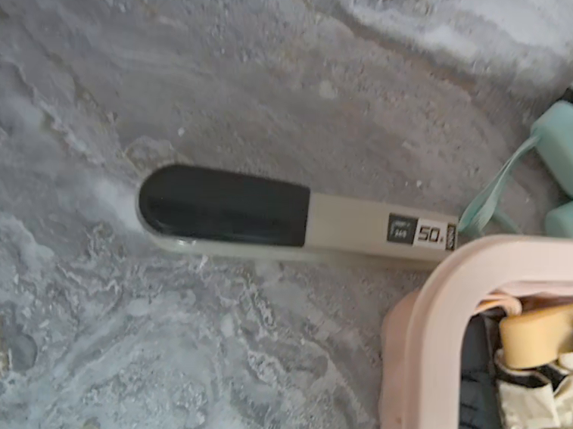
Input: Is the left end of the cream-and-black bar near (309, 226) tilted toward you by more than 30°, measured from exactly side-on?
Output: no
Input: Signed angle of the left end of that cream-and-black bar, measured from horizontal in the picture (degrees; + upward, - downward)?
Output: 7
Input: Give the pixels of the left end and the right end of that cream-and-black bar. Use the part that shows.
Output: (136, 205) and (456, 244)
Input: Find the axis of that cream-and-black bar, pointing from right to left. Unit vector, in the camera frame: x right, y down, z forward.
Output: (-0.96, -0.13, -0.24)
